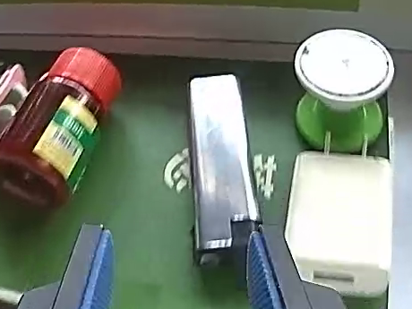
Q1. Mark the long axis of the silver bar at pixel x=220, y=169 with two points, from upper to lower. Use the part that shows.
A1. x=212, y=75 and x=226, y=263

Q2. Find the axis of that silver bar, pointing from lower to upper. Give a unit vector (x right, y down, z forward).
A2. (-0.04, -0.79, 0.61)

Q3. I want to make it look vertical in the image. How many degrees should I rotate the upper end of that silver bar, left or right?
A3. turn it right by 4°

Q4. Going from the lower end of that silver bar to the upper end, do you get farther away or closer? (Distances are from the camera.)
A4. farther away

